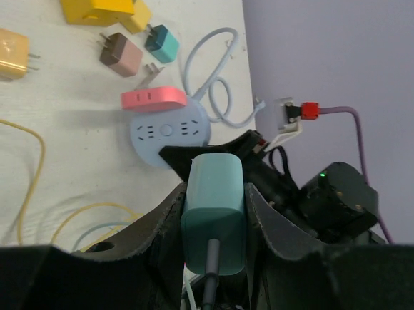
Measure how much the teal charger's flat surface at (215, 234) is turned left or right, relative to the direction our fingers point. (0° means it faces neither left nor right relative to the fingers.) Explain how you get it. Normal (right, down, forward): [-0.07, 0.39, -0.92]
Fingers: [0.05, -0.78, 0.63]
Result: 0 degrees
